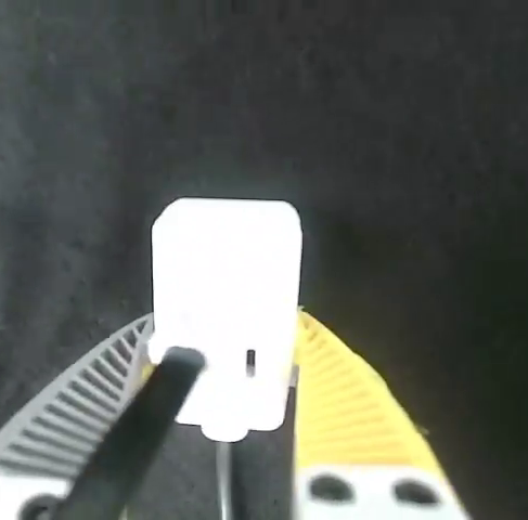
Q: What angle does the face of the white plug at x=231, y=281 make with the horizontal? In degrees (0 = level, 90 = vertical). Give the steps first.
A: Normal (right, down, forward): (0.00, 0.35, -0.94)
Up: (0.07, 0.29, -0.95)
Result: 5 deg
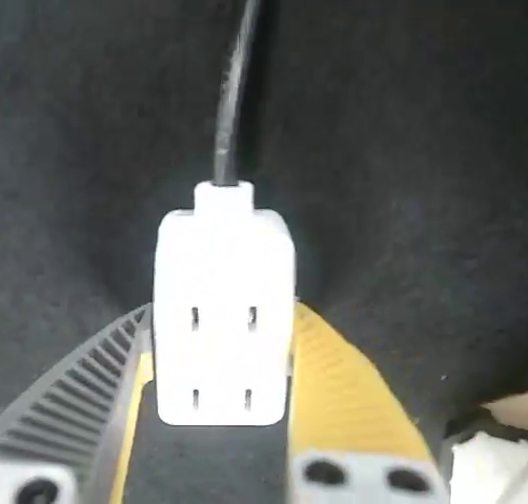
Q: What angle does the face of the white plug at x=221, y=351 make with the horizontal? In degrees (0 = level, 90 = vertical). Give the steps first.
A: Normal (right, down, forward): (0.15, 0.38, -0.92)
Up: (0.12, 0.44, -0.89)
Result: 4 deg
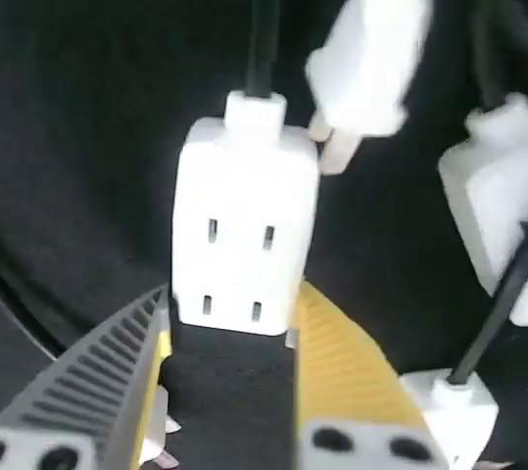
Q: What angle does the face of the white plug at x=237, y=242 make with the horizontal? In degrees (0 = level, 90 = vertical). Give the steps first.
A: Normal (right, down, forward): (0.00, 0.56, -0.83)
Up: (0.18, 0.56, -0.81)
Result: 10 deg
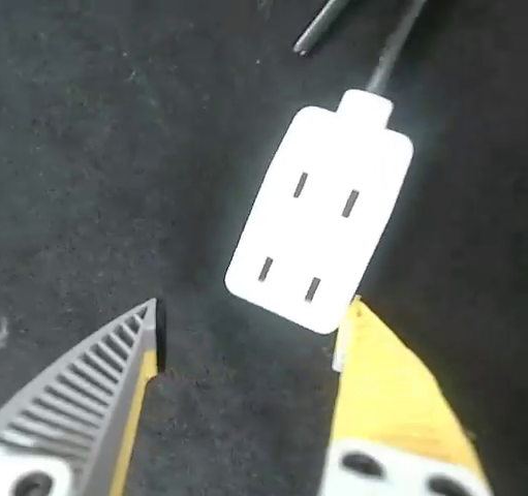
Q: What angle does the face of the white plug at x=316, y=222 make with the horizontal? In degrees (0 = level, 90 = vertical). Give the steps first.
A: Normal (right, down, forward): (-0.01, 0.10, -1.00)
Up: (-0.03, 0.13, -0.99)
Result: 2 deg
